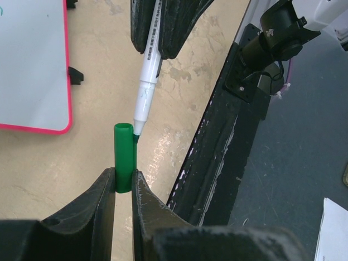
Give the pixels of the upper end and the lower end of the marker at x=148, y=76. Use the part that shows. x=160, y=0 and x=137, y=142
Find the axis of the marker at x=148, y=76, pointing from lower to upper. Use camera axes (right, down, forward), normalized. x=0.19, y=-0.94, z=-0.27
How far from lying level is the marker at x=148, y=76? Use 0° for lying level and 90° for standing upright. 36°.
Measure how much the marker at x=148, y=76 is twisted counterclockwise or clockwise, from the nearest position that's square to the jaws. 9° clockwise.
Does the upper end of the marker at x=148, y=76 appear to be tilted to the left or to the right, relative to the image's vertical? To the right.
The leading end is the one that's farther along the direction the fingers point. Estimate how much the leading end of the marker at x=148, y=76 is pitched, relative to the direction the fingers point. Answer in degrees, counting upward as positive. 60
